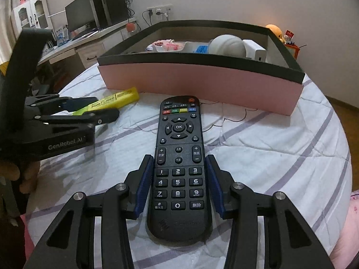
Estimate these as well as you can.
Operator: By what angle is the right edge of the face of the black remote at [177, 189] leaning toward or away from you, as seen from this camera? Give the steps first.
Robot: Normal (right, down, forward): (-0.11, -0.64, -0.76)
Result: 7° toward me
